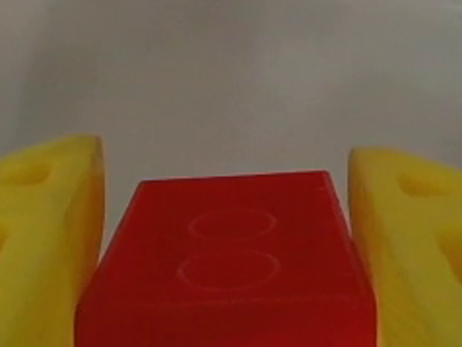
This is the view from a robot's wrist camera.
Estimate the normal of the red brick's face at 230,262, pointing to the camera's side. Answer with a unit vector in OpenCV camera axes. (-0.04, -0.93, -0.36)
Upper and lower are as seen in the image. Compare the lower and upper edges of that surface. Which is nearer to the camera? lower
